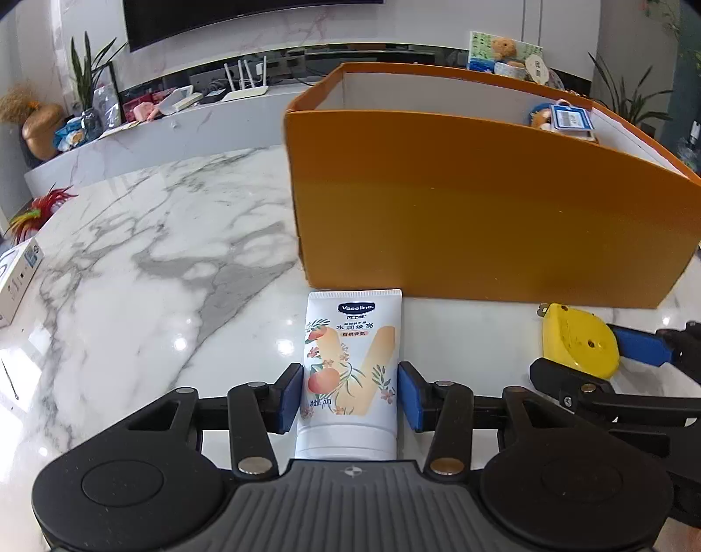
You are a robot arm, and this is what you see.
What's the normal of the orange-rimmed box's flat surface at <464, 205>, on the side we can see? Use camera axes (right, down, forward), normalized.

x=-0.11, y=0.68, z=-0.72

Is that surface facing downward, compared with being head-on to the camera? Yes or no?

yes

